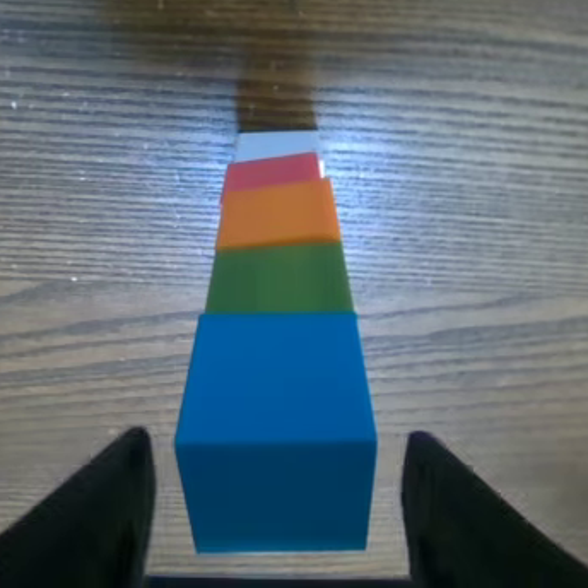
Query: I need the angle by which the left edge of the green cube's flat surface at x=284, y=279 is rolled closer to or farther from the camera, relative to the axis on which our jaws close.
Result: 1° farther from the camera
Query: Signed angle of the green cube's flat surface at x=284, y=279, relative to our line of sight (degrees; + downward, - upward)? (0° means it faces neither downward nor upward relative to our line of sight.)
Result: -55
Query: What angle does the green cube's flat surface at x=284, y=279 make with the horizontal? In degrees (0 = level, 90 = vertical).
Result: 88°
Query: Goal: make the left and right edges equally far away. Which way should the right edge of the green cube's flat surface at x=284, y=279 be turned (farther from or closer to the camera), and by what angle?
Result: 0°
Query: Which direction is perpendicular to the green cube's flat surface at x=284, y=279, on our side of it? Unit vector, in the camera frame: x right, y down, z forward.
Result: [0.01, -0.80, -0.59]
